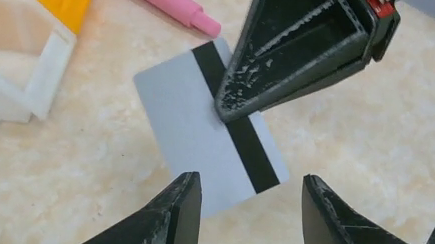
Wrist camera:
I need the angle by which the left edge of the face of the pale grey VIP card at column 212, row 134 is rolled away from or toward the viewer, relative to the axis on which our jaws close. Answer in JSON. {"direction": "away", "degrees": 4}
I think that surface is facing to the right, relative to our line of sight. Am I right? No
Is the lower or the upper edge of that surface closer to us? The lower edge
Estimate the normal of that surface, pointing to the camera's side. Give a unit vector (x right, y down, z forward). [-0.14, -0.26, -0.96]
